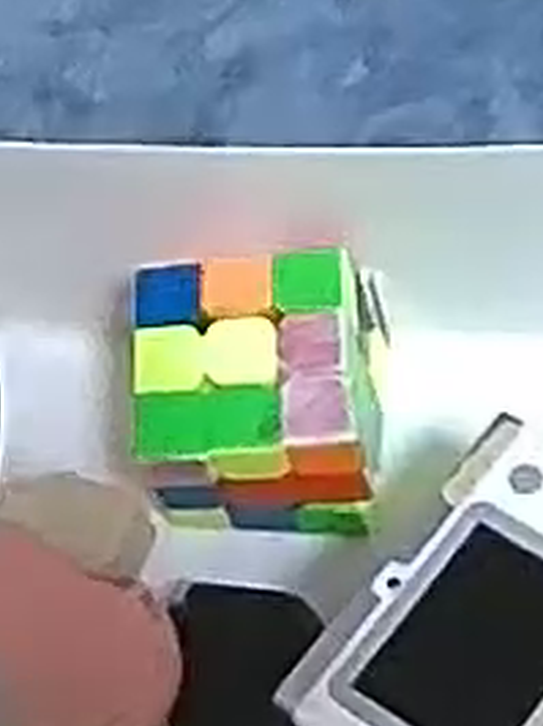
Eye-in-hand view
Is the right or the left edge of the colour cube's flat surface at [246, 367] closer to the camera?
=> the right edge
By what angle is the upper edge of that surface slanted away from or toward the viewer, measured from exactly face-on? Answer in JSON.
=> {"direction": "away", "degrees": 27}
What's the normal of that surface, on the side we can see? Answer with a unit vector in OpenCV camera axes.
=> [-0.20, -0.44, -0.88]
